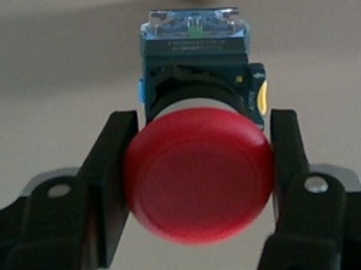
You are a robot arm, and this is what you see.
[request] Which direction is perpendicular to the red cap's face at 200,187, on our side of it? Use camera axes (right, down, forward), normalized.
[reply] (0.02, 0.53, -0.85)
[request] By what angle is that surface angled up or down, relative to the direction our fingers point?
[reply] 7 degrees down
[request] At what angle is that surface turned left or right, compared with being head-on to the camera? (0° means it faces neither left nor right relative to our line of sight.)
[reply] 4 degrees right
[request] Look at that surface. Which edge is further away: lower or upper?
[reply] the lower edge
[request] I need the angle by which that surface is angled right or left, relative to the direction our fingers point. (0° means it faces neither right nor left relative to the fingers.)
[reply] 6 degrees right
